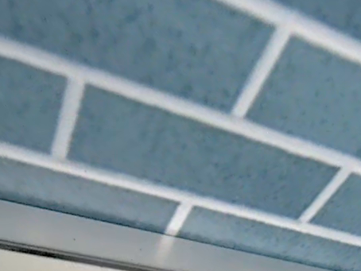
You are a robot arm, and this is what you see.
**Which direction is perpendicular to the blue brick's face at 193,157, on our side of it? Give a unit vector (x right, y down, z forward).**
(0.10, 0.68, -0.73)

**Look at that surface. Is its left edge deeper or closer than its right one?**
closer

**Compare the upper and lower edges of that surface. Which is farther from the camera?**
the lower edge

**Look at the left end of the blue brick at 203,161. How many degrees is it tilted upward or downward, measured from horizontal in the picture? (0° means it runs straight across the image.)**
upward by 17 degrees

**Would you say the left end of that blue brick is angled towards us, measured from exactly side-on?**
yes

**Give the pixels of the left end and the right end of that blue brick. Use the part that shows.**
73,122 and 326,197

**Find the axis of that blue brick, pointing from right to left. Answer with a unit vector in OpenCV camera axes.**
(-0.91, -0.23, -0.34)

